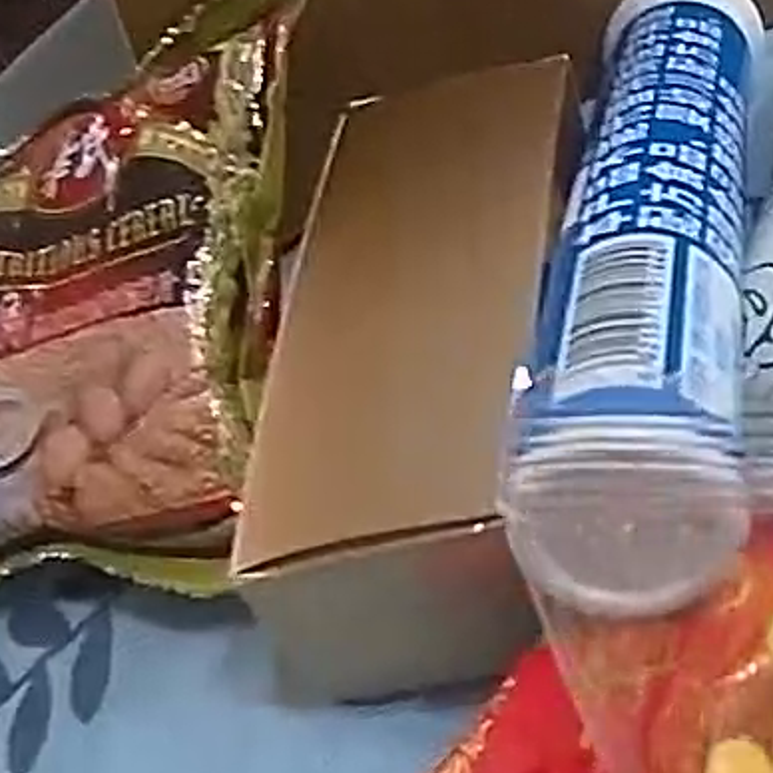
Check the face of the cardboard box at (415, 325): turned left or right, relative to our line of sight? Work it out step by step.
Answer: Normal (right, down, forward): (-0.38, -0.65, -0.66)
Result: Left.
